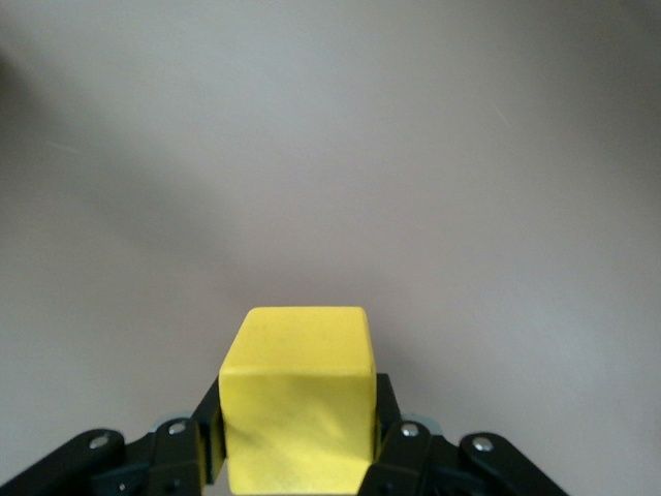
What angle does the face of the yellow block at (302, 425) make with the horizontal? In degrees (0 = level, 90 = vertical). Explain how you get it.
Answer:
Normal (right, down, forward): (-0.01, 0.18, -0.98)
Up: (0.00, 0.11, -0.99)
Result: 4°
